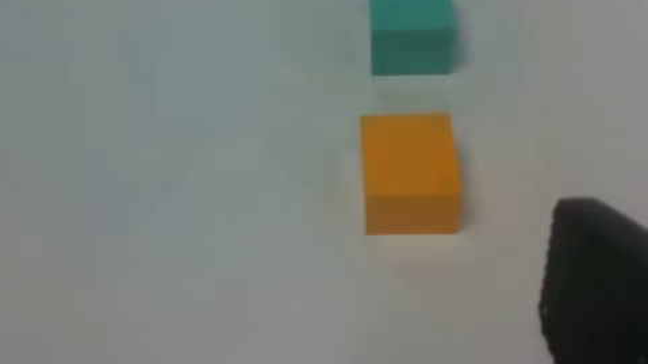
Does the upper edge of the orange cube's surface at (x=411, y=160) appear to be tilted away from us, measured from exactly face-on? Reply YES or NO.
YES
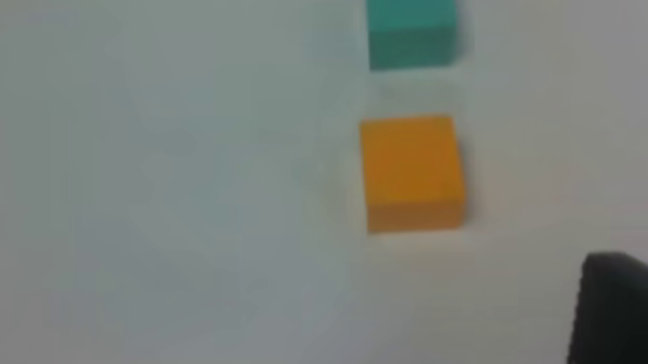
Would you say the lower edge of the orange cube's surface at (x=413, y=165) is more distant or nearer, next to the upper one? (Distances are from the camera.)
Nearer
